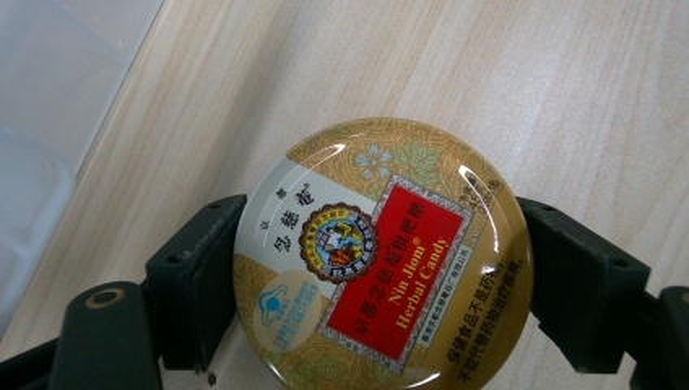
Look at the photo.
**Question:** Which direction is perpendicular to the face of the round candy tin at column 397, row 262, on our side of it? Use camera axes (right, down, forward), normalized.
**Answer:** [-0.03, -0.03, -1.00]

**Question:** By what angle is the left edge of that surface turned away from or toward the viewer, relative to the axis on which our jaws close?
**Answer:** 2 deg away

